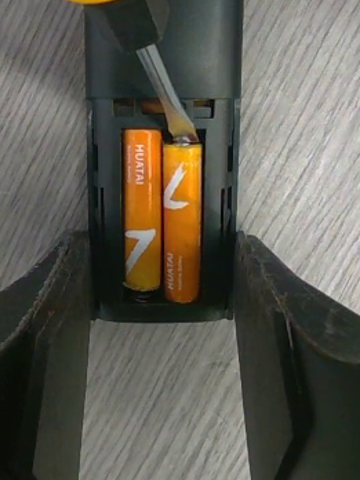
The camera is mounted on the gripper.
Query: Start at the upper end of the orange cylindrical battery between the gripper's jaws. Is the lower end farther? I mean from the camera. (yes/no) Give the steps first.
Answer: Ends: lower (180, 302); upper (184, 144)
Axis, upper to lower (right, down, forward): [-0.02, 0.97, 0.25]
Result: Yes
